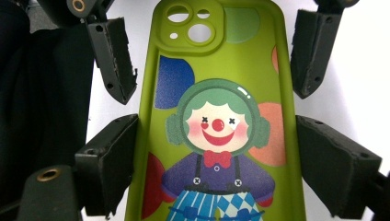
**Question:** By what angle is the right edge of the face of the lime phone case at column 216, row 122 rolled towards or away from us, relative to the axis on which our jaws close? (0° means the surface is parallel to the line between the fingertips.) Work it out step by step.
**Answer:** Normal (right, down, forward): [0.00, -0.32, -0.95]
Line between the fingertips: [1.00, 0.01, 0.01]
Result: Towards us by 1 degree.

